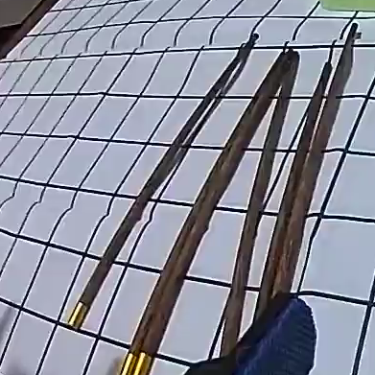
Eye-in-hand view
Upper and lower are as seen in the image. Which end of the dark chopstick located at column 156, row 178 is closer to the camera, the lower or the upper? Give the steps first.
Ends: upper column 257, row 39; lower column 72, row 326
Axis, lower to upper (right, down, forward): [0.51, -0.76, 0.41]
Result: lower

